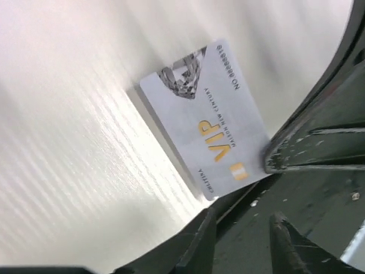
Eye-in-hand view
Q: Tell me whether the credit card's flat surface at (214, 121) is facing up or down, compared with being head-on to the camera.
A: Down
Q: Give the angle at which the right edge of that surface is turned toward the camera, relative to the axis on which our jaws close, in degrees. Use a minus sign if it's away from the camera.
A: -1
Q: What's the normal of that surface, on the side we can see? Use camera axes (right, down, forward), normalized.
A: x=-0.17, y=0.28, z=-0.94
